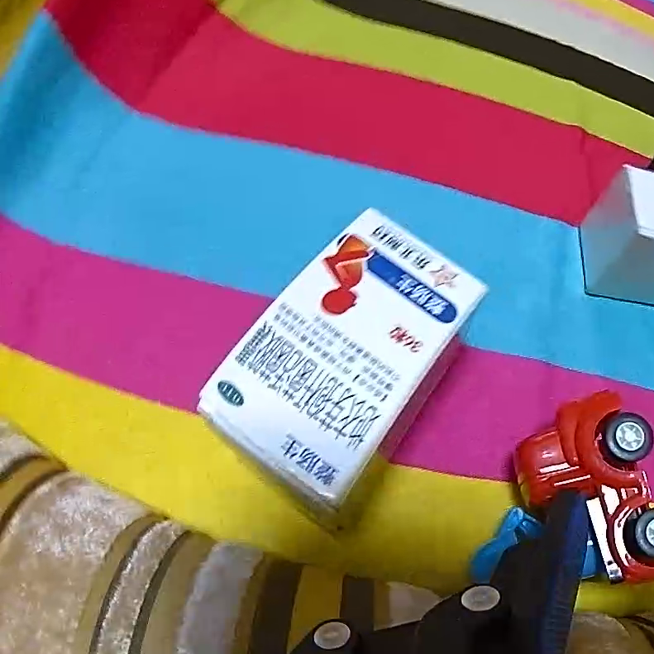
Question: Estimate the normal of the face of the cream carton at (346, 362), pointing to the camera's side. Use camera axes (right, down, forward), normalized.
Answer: x=-0.03, y=-0.48, z=-0.88

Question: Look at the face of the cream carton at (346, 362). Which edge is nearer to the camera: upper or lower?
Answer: Lower

